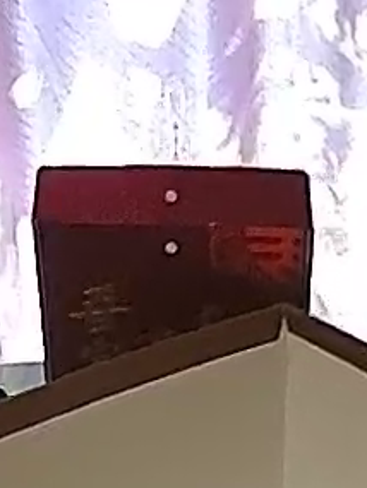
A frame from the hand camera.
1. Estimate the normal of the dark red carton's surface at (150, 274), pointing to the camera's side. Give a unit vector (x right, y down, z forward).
[-0.10, 0.34, -0.93]
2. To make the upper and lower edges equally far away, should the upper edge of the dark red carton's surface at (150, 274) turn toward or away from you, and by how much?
Turn it away from me by 22°.
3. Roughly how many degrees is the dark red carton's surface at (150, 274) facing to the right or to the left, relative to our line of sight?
Left by 7°.
